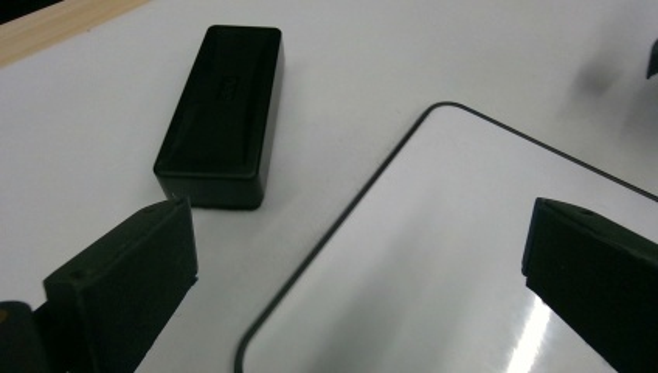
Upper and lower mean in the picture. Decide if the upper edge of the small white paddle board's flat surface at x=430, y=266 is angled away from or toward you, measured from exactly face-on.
away
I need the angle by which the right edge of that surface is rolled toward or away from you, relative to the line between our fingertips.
away by 2°
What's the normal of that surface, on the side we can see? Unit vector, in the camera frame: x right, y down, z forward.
[0.04, -0.55, -0.83]
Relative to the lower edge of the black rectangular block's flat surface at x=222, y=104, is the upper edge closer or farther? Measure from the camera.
farther
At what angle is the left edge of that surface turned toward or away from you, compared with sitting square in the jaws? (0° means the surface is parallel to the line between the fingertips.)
toward by 2°
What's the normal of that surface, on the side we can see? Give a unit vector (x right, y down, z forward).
[0.04, -0.53, -0.85]
